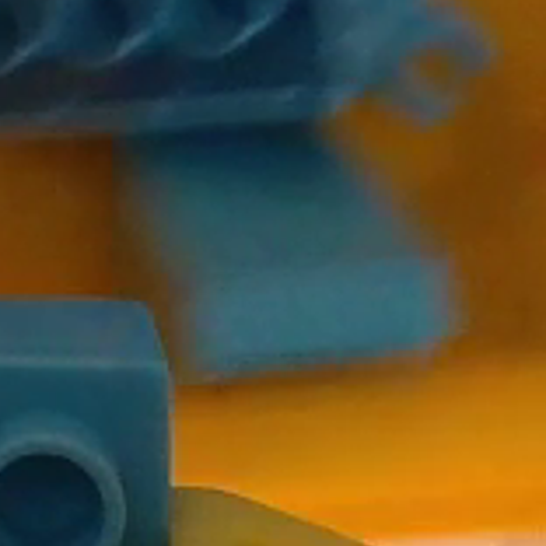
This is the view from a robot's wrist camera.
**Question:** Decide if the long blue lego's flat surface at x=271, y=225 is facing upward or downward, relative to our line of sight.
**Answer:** Up

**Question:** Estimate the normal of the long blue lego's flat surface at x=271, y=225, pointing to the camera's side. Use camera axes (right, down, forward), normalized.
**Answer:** (0.05, -0.81, -0.58)

